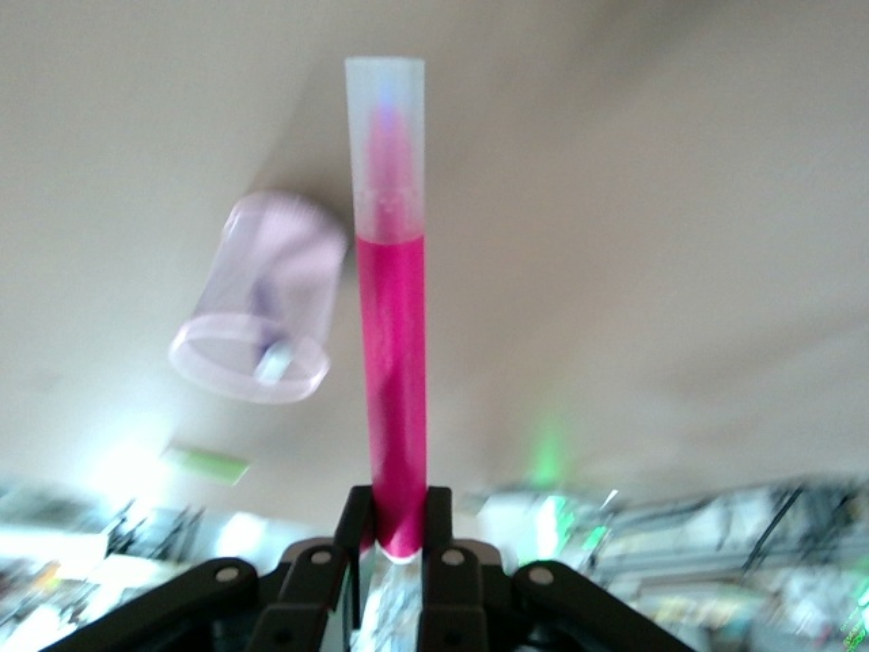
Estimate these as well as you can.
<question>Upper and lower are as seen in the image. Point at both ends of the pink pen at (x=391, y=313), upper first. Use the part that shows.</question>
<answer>(x=382, y=57) and (x=401, y=561)</answer>
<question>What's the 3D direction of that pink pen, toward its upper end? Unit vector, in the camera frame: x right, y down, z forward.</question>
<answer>(0.00, -0.91, -0.40)</answer>
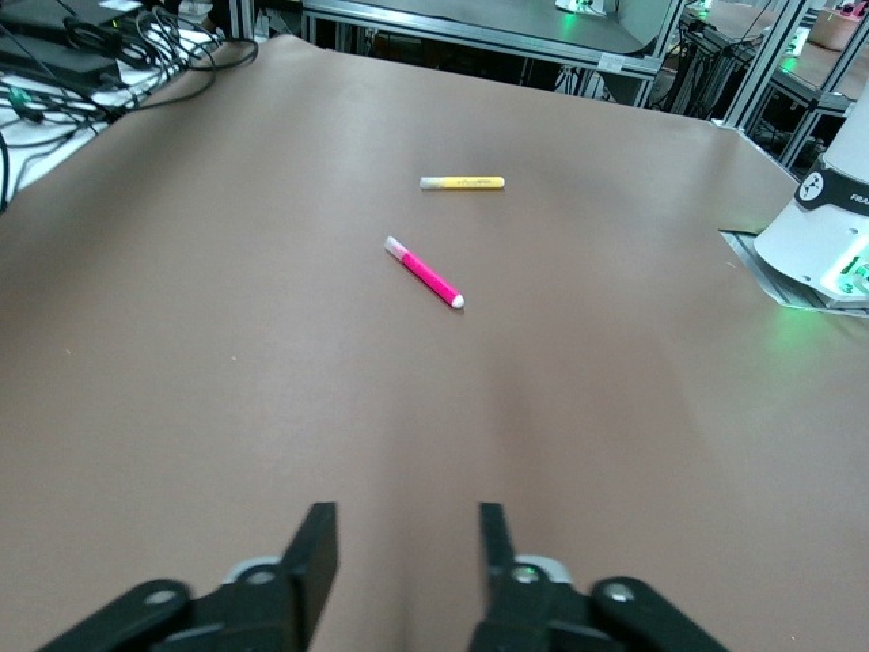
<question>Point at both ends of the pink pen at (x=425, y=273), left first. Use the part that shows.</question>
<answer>(x=386, y=240) and (x=463, y=306)</answer>
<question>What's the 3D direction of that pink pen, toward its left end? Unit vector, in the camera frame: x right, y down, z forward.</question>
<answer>(-0.62, -0.58, 0.53)</answer>
